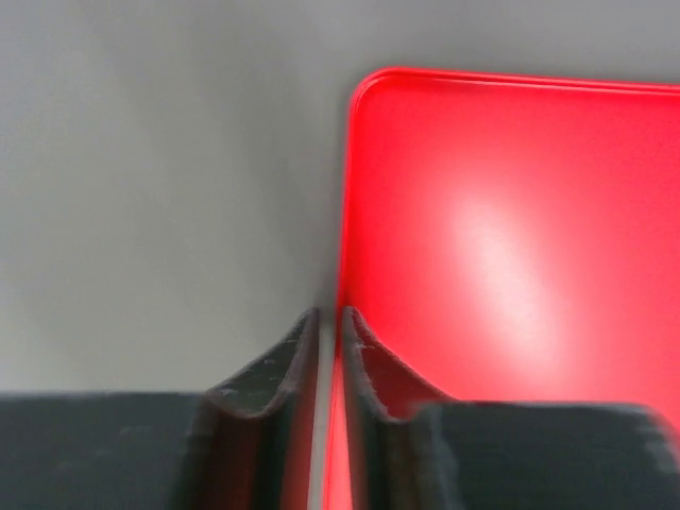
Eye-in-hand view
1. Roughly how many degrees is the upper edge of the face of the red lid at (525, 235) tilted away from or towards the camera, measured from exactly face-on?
towards the camera by 11 degrees
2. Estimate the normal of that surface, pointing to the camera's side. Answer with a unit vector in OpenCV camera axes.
x=-0.04, y=0.23, z=-0.97
